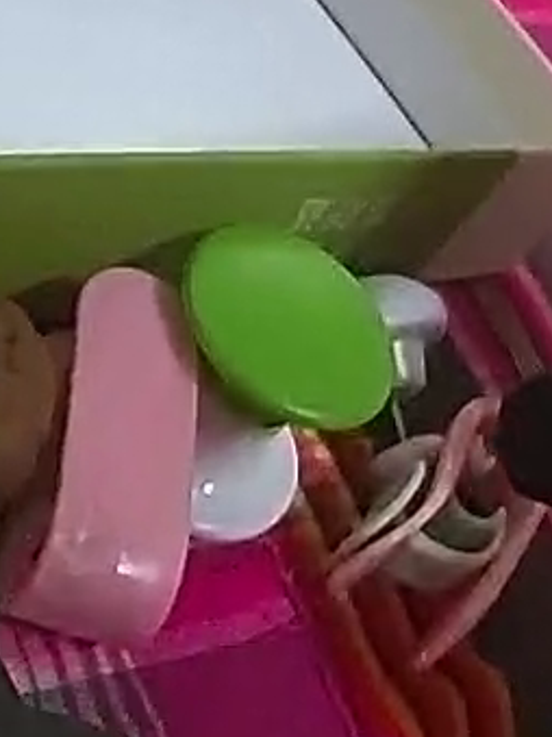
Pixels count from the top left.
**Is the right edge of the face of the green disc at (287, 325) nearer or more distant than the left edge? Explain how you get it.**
Normal (right, down, forward): x=0.52, y=-0.58, z=-0.63
Result: more distant

